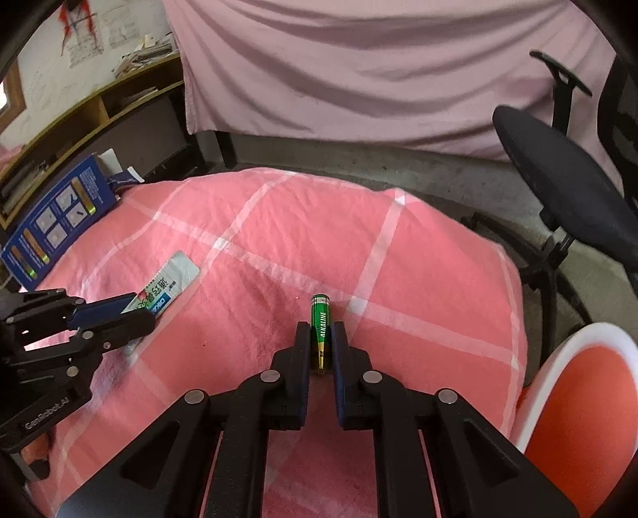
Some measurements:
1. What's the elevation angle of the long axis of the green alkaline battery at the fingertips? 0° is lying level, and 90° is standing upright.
5°
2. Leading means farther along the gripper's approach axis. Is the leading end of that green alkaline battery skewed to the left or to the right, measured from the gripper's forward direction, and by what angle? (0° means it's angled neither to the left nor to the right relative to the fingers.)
0°
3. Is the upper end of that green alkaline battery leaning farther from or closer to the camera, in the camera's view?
farther from the camera
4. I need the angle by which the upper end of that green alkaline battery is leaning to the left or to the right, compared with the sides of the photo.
0°
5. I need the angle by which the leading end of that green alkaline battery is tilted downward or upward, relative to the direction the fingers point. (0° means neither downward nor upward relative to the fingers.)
33° upward
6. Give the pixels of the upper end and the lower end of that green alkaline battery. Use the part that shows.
(320, 294) and (321, 374)
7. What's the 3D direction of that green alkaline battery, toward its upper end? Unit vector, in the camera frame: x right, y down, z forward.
x=0.00, y=-0.72, z=0.69
